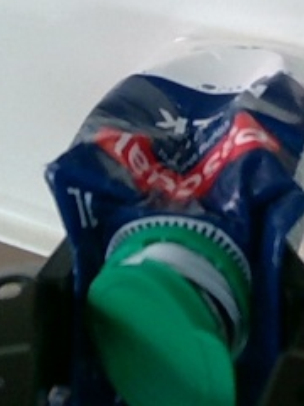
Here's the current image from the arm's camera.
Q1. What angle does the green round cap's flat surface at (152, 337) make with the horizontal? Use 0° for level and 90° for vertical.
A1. 13 degrees

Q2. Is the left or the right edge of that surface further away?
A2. Left

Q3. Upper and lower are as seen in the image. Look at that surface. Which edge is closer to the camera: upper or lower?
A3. Upper

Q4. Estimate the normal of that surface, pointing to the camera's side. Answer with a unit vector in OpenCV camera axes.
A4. [-0.33, 0.23, -0.92]

